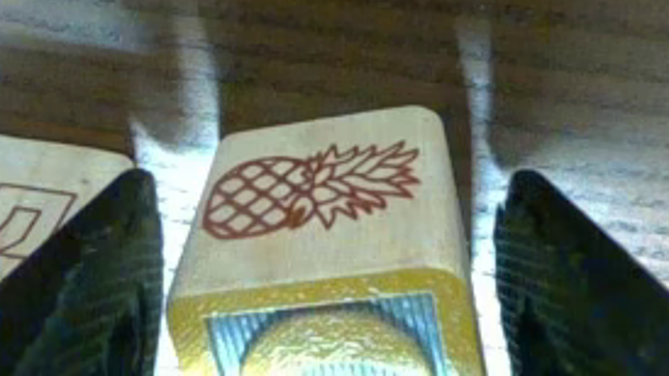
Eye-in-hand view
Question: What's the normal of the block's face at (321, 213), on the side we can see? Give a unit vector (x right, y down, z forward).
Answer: x=-0.13, y=-0.78, z=-0.61

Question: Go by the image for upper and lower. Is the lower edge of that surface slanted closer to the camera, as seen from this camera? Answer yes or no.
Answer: Yes

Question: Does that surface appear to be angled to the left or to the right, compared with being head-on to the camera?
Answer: Left

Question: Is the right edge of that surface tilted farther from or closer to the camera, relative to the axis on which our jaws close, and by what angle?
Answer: Closer by 8 deg

